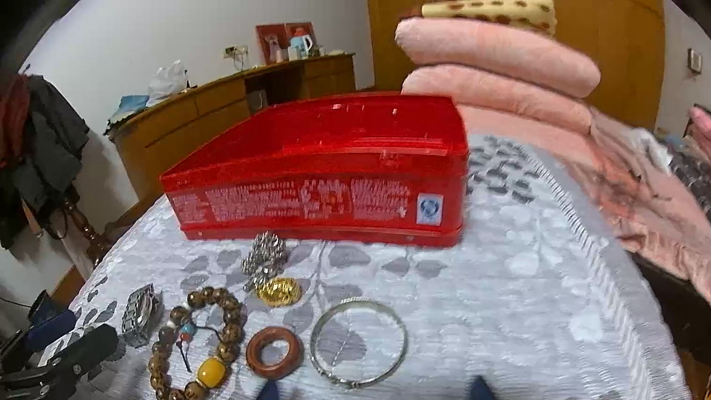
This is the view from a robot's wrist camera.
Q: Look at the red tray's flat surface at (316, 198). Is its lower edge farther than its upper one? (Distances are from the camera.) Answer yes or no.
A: Yes
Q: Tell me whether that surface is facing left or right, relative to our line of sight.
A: Left
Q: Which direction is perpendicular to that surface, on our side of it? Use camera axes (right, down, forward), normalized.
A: [-0.24, 0.48, -0.84]
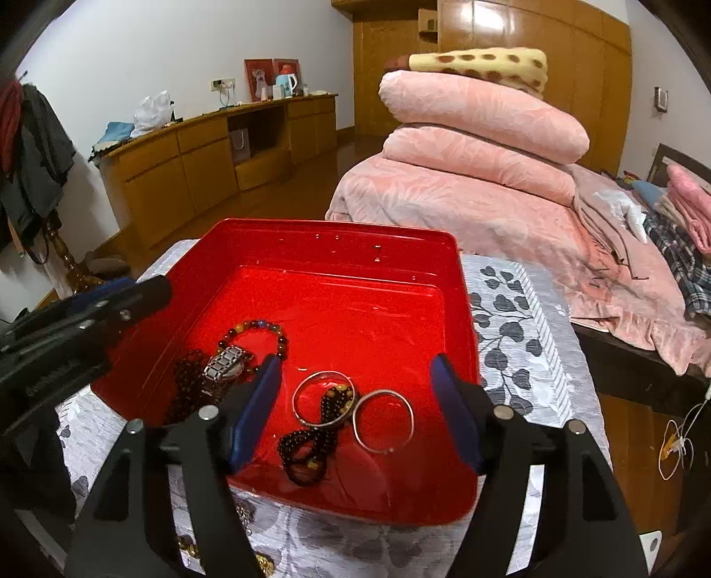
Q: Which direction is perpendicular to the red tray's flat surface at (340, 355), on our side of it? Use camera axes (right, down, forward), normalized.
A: [-0.01, -0.75, -0.66]
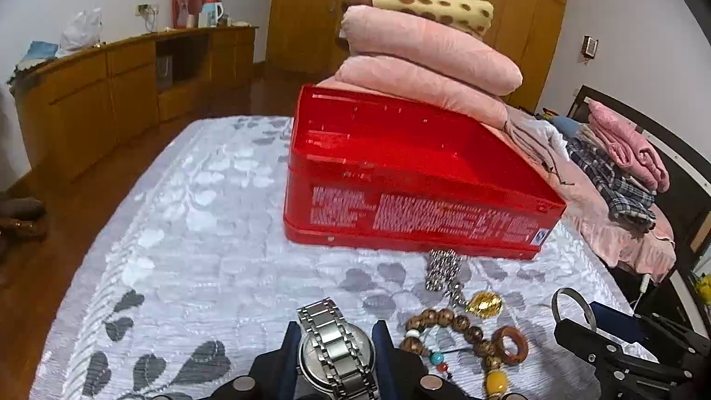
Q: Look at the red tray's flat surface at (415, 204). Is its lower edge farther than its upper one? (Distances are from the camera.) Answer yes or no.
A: Yes
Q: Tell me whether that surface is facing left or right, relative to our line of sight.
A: Right
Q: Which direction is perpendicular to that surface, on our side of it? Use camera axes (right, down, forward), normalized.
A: [0.12, 0.55, -0.83]
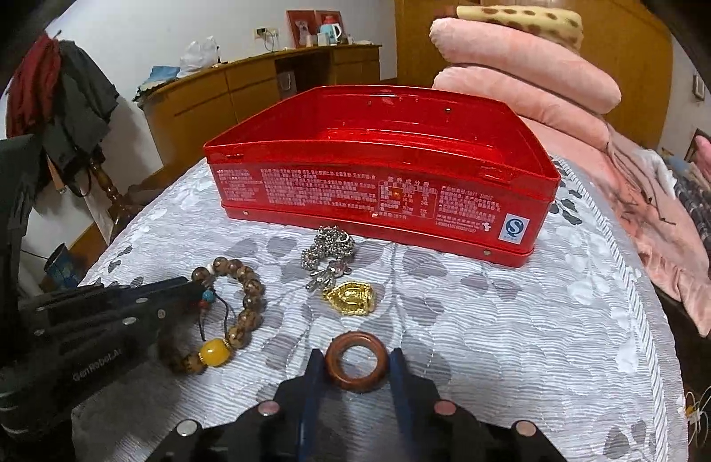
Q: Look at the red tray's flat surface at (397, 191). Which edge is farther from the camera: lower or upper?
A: The lower edge
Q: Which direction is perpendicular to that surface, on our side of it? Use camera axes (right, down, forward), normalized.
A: [-0.31, 0.60, -0.74]
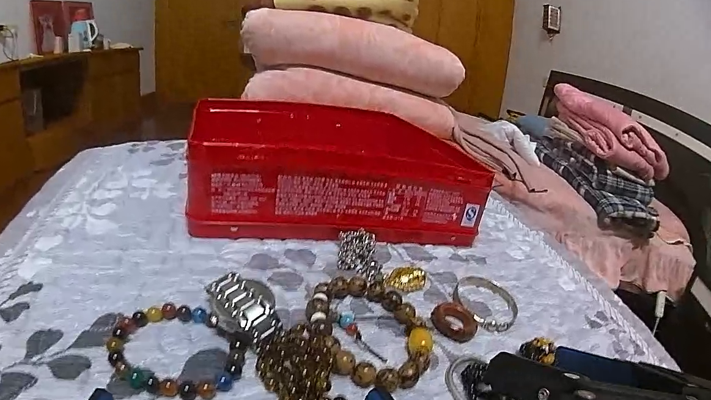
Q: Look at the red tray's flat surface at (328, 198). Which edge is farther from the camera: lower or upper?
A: The lower edge
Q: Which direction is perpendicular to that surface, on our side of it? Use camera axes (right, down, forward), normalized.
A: [0.32, 0.38, -0.87]
